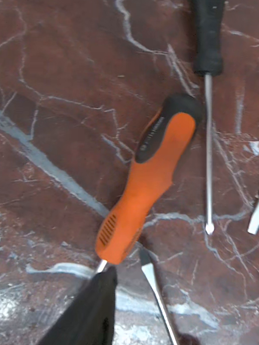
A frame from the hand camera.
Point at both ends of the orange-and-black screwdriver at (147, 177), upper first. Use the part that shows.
(187, 94) and (101, 273)
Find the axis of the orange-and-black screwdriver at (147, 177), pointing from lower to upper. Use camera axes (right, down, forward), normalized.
(0.44, -0.87, -0.21)
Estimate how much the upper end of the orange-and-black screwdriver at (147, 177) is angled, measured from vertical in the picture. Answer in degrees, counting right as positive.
26
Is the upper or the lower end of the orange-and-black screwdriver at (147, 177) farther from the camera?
the lower end
